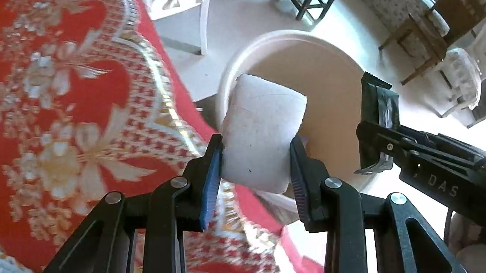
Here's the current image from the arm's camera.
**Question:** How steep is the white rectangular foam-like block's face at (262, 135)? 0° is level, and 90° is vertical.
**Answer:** 19 deg

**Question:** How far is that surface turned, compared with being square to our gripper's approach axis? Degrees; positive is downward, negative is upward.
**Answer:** -27

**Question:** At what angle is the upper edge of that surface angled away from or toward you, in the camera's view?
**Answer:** 0 deg

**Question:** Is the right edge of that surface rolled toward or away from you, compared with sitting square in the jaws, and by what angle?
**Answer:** Away by 5 deg

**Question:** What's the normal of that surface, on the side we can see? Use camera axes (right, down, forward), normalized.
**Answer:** [0.05, 0.01, -1.00]

